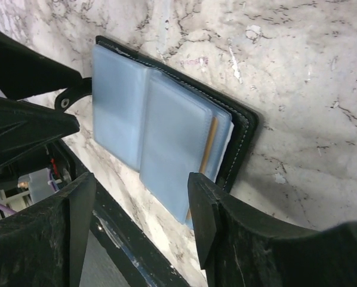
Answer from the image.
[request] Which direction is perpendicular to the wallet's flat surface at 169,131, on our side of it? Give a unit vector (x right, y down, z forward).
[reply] (-0.72, 0.28, -0.64)
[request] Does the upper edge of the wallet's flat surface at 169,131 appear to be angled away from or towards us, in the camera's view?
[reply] towards
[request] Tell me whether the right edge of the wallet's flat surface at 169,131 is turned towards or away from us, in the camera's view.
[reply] towards
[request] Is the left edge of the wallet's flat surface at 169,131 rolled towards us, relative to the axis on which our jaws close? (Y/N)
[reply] N
